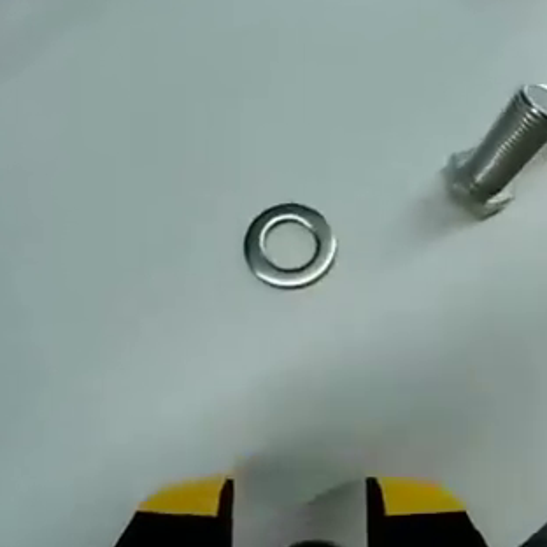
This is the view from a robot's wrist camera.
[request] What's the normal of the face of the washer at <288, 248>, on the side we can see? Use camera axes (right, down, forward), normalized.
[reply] x=-0.08, y=-0.27, z=-0.96
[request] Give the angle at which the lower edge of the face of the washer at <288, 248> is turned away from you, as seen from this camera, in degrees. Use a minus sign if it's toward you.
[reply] -20
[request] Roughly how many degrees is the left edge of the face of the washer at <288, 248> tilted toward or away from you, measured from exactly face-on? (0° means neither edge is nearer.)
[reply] Away by 3 degrees
